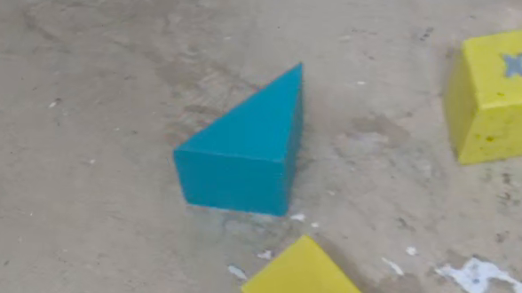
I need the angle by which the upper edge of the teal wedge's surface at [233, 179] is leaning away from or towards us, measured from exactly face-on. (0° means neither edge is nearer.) 53° towards
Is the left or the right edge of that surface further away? left
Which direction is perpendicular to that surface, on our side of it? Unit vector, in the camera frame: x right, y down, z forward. [-0.16, 0.76, -0.63]
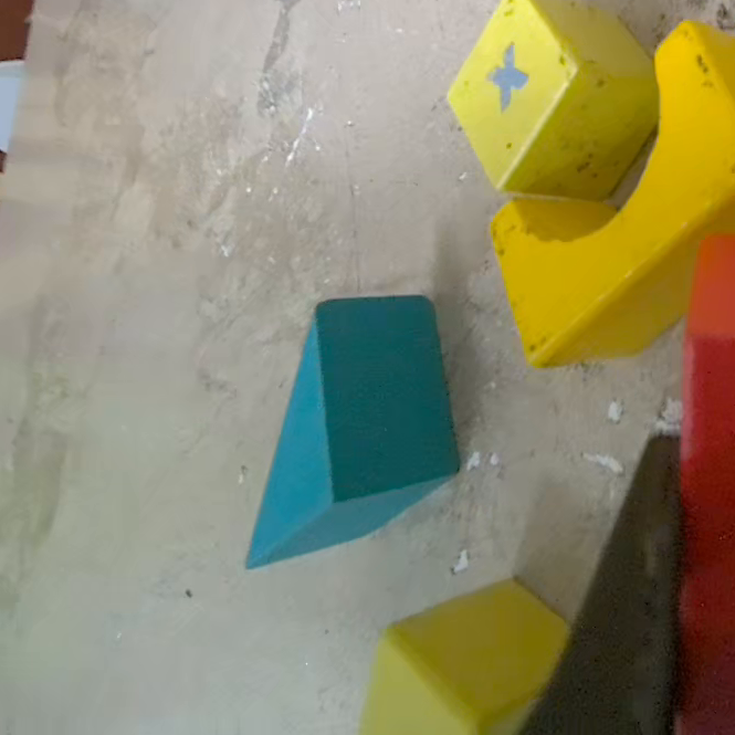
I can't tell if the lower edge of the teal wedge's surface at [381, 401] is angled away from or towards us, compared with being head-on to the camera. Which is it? towards
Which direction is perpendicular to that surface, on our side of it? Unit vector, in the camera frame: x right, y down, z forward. [0.44, -0.33, -0.84]
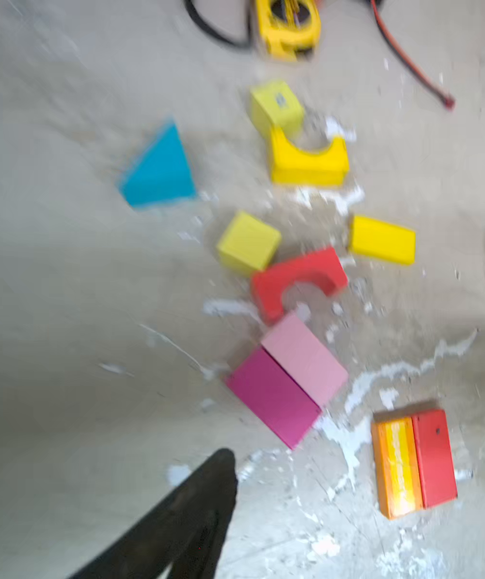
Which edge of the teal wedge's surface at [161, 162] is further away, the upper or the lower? upper
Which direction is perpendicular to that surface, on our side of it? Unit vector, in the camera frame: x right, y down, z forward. [-0.03, -0.26, -0.97]
